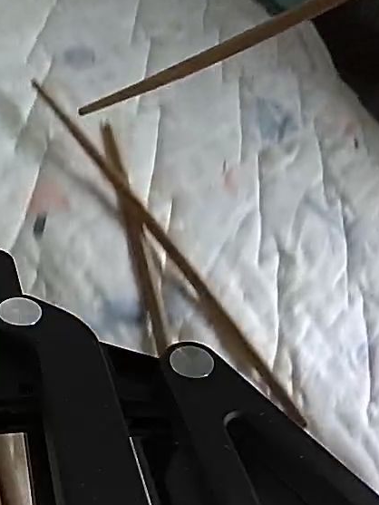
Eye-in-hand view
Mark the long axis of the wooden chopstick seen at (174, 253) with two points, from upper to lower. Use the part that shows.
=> (33, 81) and (303, 425)
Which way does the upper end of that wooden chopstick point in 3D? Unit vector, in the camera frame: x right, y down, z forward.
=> [-0.63, -0.77, 0.09]
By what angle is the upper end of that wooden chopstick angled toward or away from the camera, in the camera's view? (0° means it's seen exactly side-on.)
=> 7 degrees away.
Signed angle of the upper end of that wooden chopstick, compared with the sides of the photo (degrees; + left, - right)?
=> 38
